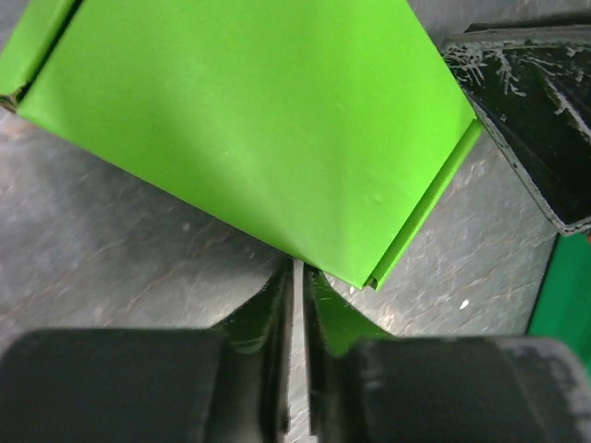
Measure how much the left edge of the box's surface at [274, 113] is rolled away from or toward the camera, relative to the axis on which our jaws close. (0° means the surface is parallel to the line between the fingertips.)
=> 26 degrees toward
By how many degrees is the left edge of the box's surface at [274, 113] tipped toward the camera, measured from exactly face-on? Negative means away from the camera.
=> 22
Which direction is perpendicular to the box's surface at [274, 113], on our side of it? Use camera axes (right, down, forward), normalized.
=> [0.43, 0.38, -0.82]
